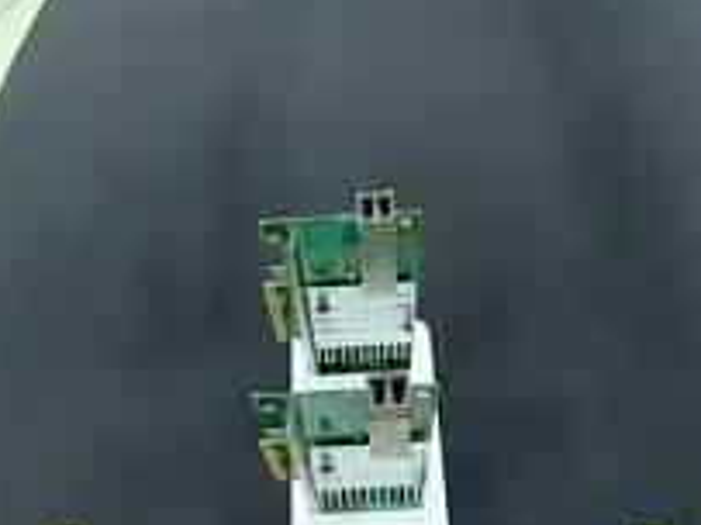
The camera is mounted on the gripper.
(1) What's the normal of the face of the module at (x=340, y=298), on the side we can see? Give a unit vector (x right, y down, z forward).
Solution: [0.01, 0.81, -0.58]
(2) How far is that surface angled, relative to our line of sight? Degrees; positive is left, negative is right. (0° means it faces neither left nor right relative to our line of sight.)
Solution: -1
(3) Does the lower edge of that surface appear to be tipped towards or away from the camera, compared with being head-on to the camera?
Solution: away
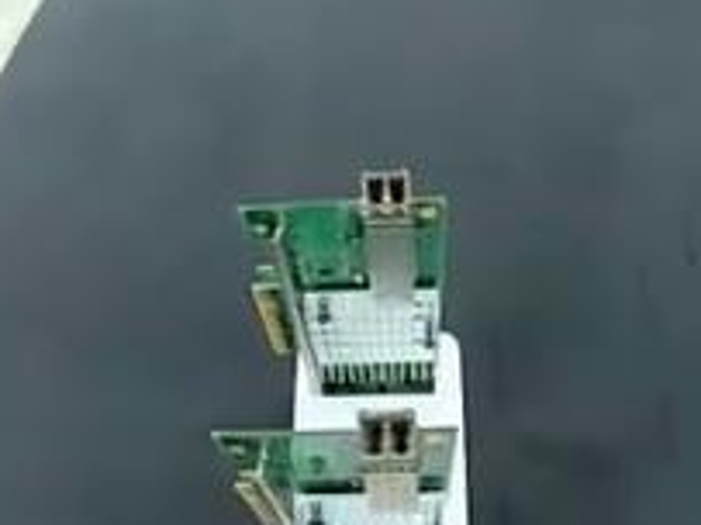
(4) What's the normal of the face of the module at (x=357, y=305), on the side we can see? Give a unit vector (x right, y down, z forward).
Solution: [-0.06, 0.80, -0.59]
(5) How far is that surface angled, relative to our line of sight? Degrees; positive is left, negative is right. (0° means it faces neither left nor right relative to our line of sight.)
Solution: 6
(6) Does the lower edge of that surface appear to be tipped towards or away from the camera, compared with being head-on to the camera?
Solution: away
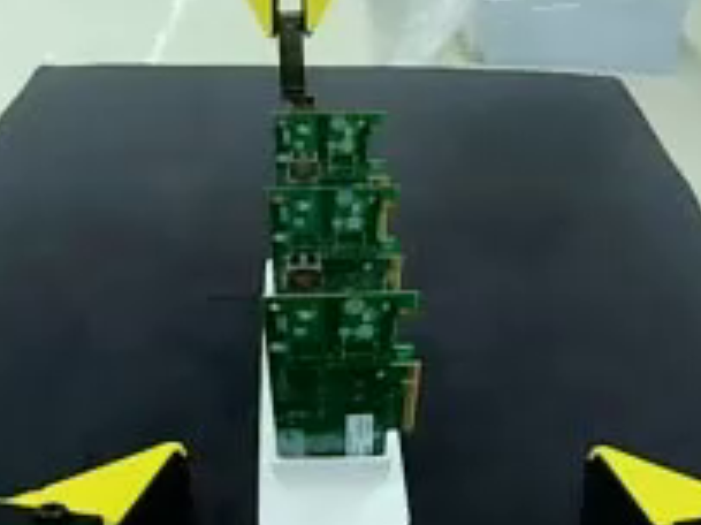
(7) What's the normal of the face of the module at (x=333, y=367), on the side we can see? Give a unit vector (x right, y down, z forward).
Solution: [0.07, 0.63, -0.78]
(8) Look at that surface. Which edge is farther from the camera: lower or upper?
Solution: lower
